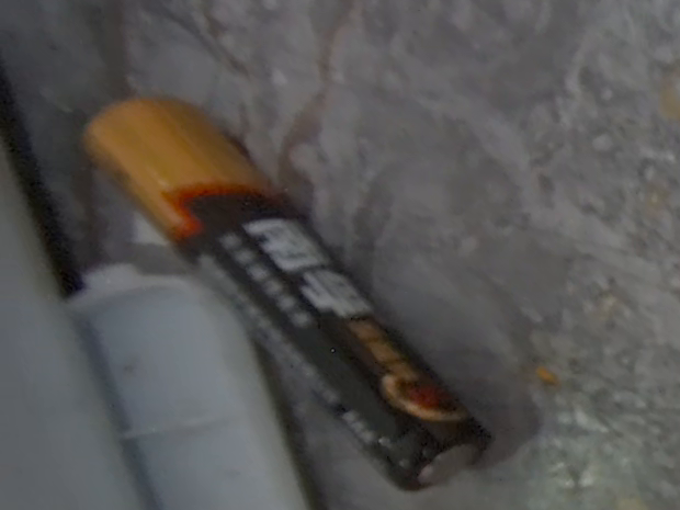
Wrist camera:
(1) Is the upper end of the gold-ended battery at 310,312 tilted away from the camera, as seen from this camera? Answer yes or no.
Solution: Yes.
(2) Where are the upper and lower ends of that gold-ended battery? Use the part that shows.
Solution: 127,100 and 451,475
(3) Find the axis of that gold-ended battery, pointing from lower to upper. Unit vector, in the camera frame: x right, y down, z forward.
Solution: (-0.48, -0.73, 0.49)
